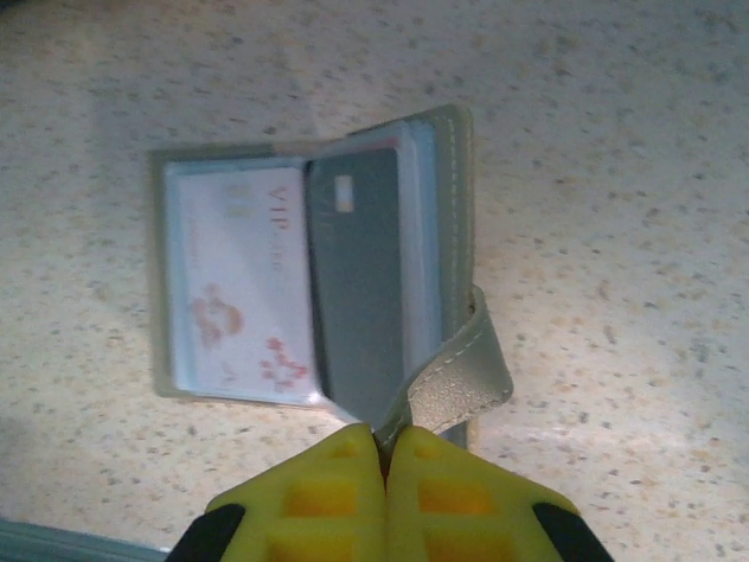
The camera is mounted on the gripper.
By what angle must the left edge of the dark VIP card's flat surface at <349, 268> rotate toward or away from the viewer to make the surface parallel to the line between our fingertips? Turn it toward the viewer by 43°
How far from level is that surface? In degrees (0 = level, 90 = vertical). 26°
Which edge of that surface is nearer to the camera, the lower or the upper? Upper
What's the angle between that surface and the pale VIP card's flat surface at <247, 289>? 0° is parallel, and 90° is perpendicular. 26°
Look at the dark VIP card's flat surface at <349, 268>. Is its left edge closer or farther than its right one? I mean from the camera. Farther
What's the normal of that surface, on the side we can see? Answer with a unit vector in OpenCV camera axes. x=-0.70, y=0.14, z=-0.70
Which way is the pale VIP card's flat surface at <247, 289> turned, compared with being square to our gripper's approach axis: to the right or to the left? Left
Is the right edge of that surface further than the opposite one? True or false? False
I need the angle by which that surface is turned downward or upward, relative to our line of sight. Down by 10°
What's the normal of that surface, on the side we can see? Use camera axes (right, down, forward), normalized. x=-0.33, y=0.13, z=-0.93
